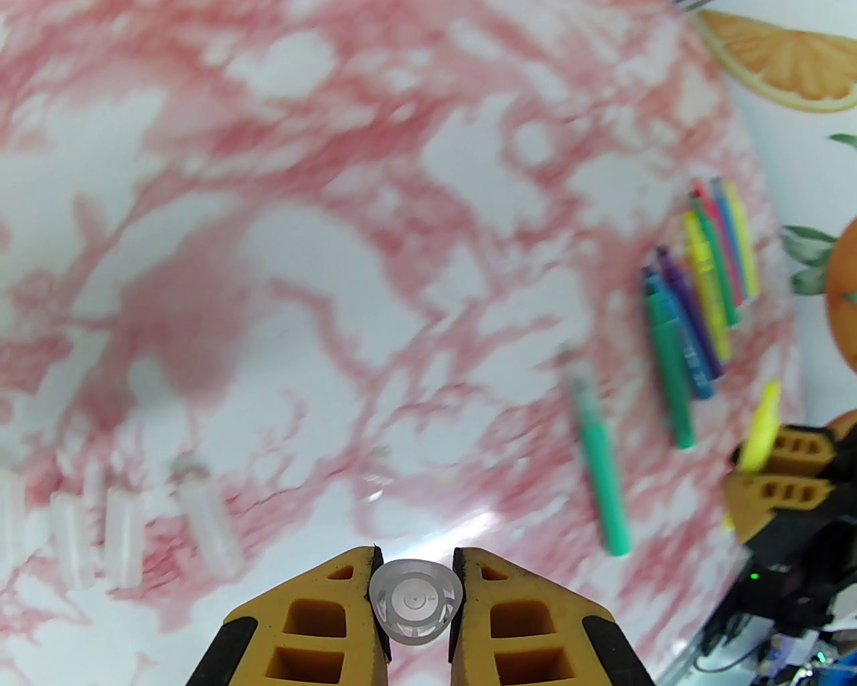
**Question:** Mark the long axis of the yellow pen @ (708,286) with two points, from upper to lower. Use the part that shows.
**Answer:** (687,212) and (724,361)

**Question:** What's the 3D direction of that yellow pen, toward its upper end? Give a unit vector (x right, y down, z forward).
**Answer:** (-0.30, -0.95, -0.06)

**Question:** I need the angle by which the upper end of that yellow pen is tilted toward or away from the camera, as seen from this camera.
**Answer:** 7 degrees toward.

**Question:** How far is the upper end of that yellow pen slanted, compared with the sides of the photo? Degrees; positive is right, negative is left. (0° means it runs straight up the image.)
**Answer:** -14

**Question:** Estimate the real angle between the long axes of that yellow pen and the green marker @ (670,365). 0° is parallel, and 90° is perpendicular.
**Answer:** 4 degrees.

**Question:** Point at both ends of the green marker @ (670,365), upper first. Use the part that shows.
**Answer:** (649,283) and (685,448)

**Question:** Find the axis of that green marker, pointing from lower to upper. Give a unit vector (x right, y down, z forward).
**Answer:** (-0.35, -0.93, -0.12)

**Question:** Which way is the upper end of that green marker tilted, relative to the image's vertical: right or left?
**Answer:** Left.

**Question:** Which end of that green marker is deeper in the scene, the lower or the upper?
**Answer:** Lower.

